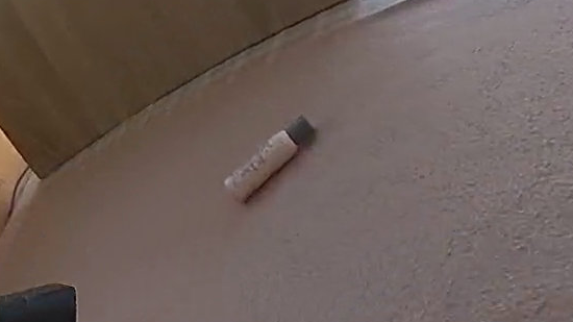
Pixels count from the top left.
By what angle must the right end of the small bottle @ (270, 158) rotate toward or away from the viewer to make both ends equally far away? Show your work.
Ends: right (310, 123); left (231, 194)
Axis, left to right (right, down, forward): (0.76, -0.65, -0.03)
Result: turn it away from the viewer by 2°
